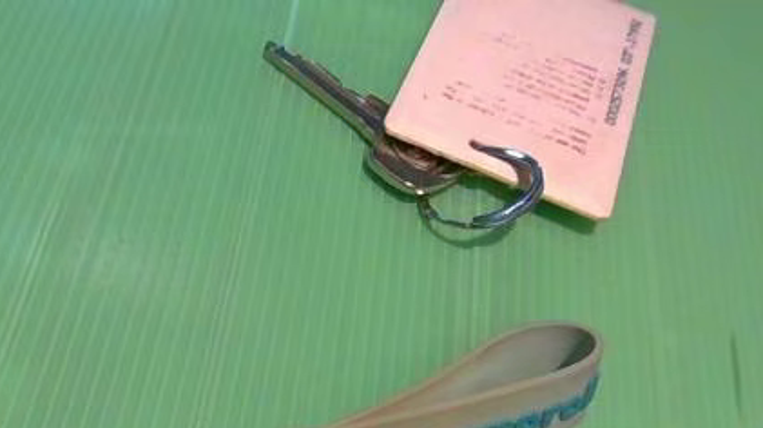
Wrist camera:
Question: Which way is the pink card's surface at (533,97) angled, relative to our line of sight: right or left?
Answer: right

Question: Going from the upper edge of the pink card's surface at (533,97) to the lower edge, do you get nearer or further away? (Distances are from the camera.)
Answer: nearer

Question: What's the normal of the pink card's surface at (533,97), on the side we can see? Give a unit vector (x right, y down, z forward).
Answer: [0.30, -0.66, -0.69]

